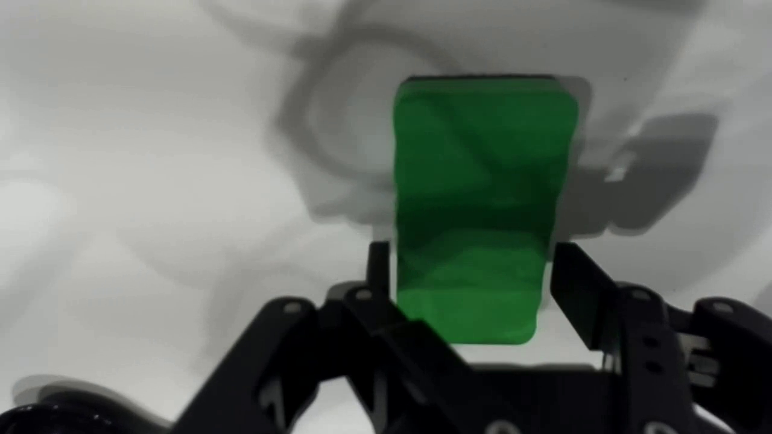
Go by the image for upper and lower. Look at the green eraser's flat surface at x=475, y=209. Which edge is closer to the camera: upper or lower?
The upper edge
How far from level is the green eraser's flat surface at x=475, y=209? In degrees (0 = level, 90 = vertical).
4 deg
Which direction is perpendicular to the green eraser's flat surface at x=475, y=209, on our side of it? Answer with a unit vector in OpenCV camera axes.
x=-0.02, y=0.46, z=-0.89
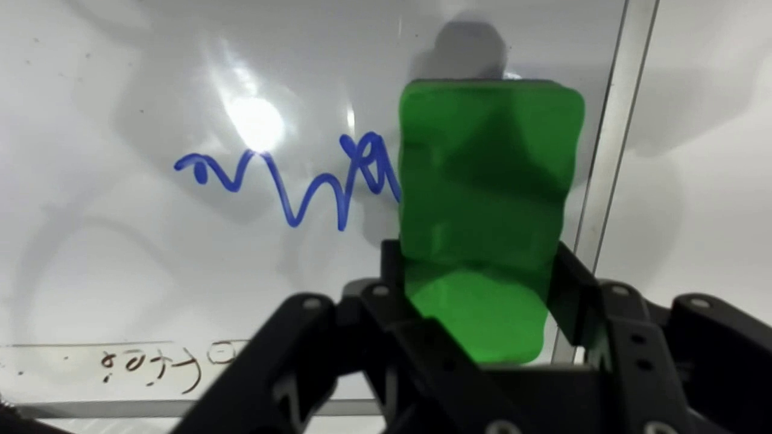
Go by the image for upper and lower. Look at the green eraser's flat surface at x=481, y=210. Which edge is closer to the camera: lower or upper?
The upper edge
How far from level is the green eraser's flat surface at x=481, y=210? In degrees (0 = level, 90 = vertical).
8 deg
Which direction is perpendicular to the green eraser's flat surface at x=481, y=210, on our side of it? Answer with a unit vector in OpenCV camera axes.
x=-0.03, y=0.32, z=-0.95
